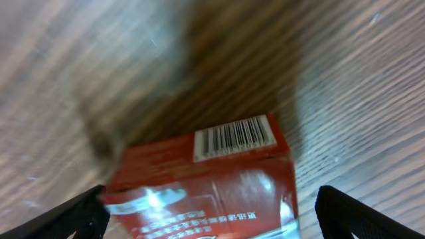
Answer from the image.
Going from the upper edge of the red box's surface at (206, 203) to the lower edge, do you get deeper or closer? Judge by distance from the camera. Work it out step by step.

Normal (right, down, forward): x=0.01, y=0.44, z=-0.90
Result: deeper

